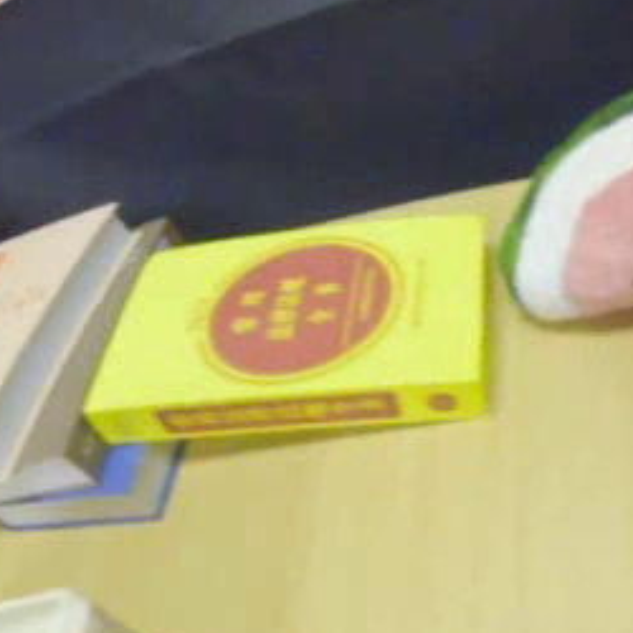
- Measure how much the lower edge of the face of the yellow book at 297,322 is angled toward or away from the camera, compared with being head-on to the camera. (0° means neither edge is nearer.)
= Toward by 46 degrees
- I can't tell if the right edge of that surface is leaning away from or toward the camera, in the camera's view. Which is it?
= Toward
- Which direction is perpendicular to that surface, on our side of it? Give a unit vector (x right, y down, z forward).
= (-0.26, -0.70, -0.67)
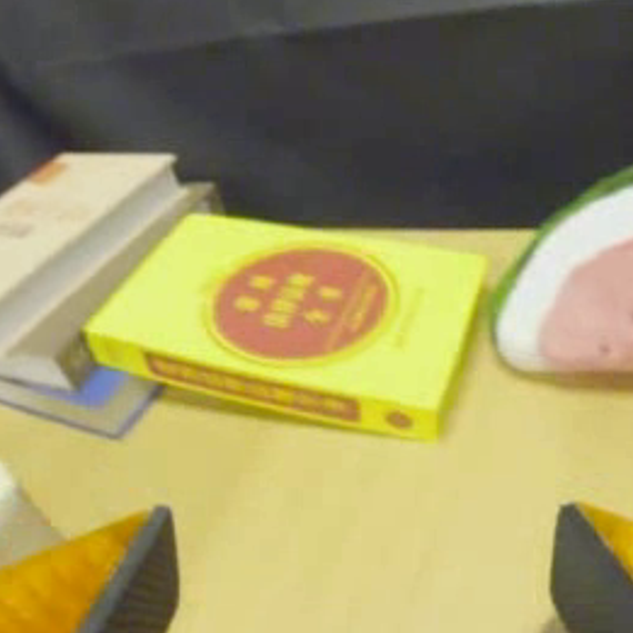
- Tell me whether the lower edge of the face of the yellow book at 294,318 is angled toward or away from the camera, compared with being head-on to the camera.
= Toward
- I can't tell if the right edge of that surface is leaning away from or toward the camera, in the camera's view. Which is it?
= Toward
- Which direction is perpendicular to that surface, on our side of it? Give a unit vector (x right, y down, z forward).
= (-0.11, -0.71, -0.69)
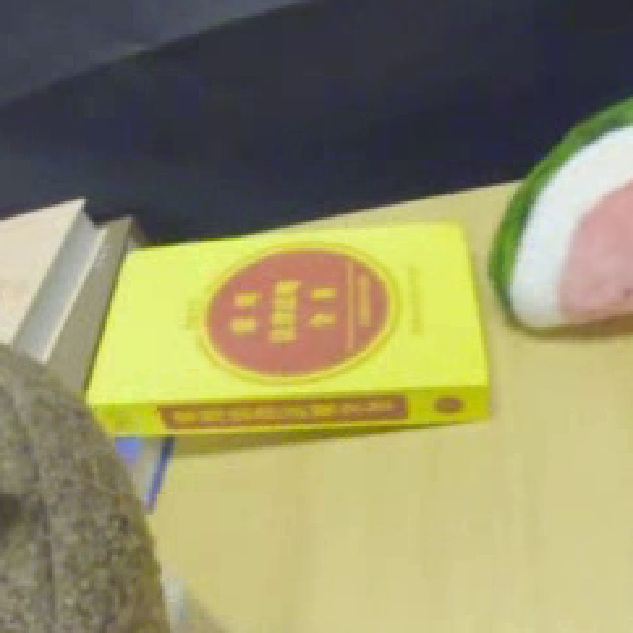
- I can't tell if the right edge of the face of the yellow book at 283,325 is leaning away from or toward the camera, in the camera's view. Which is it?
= Toward
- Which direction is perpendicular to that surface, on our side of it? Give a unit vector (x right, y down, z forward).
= (-0.15, -0.70, -0.70)
